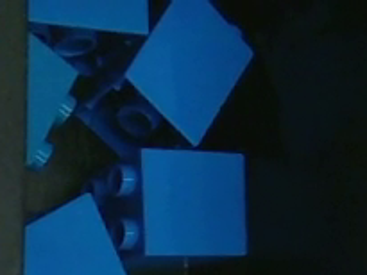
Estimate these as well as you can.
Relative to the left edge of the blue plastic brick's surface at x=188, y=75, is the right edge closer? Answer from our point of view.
Nope.

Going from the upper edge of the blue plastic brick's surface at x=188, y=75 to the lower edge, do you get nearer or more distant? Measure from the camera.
Nearer.

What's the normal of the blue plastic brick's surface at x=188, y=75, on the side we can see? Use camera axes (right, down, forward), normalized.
(0.58, -0.27, -0.77)

